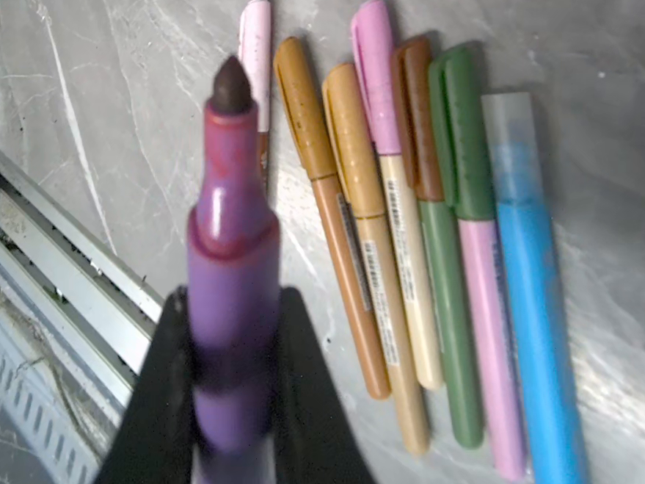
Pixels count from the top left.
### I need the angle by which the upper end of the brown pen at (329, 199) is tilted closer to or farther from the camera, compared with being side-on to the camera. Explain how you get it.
Ends: upper (286, 39); lower (384, 398)
Axis, lower to upper (right, down, forward): (-0.25, -0.96, -0.16)
Result: closer by 6°

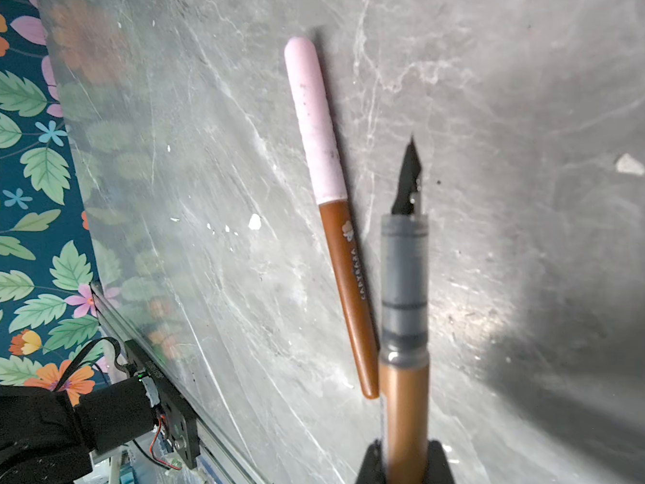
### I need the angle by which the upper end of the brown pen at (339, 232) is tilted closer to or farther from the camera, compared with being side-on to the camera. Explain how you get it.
Ends: upper (296, 37); lower (377, 397)
Axis, lower to upper (right, down, forward): (-0.23, -0.97, -0.01)
Result: farther by 1°

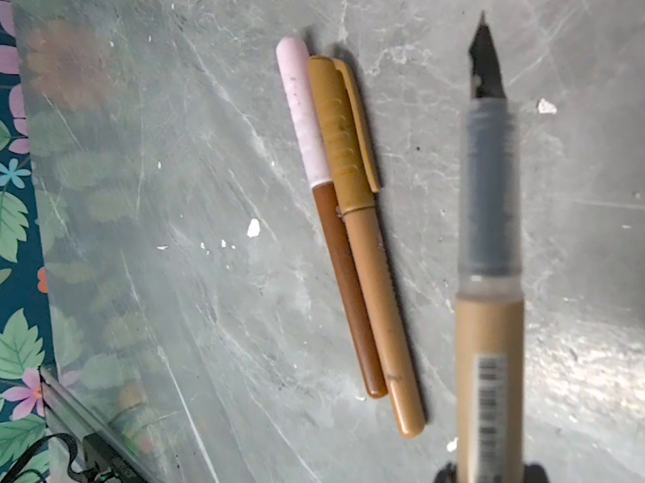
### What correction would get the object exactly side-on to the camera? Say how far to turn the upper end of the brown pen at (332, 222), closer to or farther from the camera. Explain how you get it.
Ends: upper (283, 38); lower (379, 398)
Axis, lower to upper (right, down, forward): (-0.26, -0.96, 0.12)
Result: turn it closer to the camera by 10°

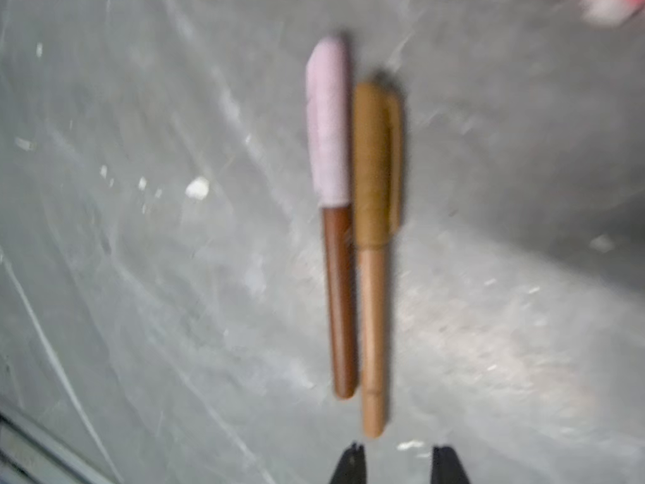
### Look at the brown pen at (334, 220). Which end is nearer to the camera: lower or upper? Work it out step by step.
Ends: lower (347, 398); upper (323, 37)
Axis, upper to lower (right, down, forward): (0.08, 0.97, 0.21)
Result: upper

